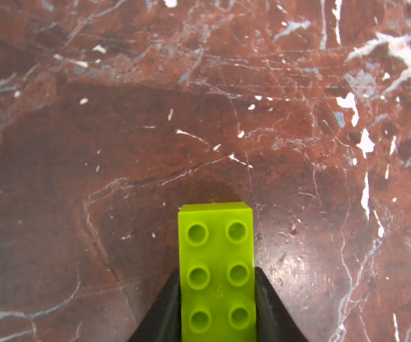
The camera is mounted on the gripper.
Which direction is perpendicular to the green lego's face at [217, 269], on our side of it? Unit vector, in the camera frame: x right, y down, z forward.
(-0.01, -0.05, -1.00)
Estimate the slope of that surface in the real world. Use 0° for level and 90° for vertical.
3°.
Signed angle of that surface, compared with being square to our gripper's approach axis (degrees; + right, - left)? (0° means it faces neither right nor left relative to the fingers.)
3
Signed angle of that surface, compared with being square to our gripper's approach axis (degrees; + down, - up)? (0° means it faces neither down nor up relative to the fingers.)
-30
